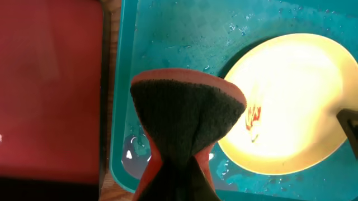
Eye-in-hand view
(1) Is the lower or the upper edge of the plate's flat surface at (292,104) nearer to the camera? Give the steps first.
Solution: Normal (right, down, forward): (0.00, 0.31, -0.95)
Result: upper
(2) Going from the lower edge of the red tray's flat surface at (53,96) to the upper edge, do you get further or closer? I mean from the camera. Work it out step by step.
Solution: Normal (right, down, forward): (0.01, 0.29, -0.96)
Result: closer
